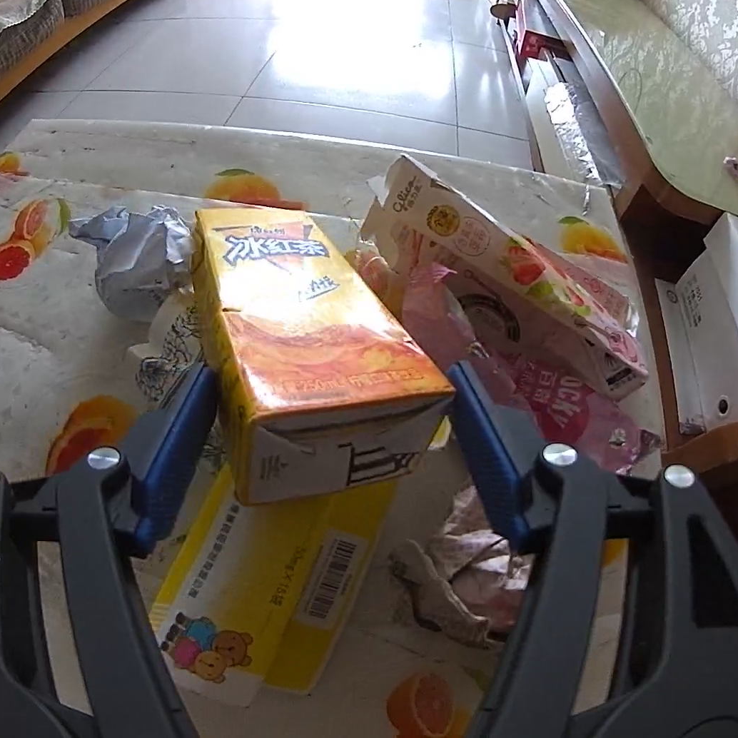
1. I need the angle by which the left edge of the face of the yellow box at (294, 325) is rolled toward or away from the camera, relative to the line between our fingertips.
toward by 10 degrees
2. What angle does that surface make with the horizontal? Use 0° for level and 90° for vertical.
26 degrees
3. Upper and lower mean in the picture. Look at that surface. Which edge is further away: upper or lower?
upper
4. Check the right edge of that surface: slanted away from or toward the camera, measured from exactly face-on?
away
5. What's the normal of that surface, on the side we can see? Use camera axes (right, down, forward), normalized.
x=0.22, y=-0.74, z=-0.64
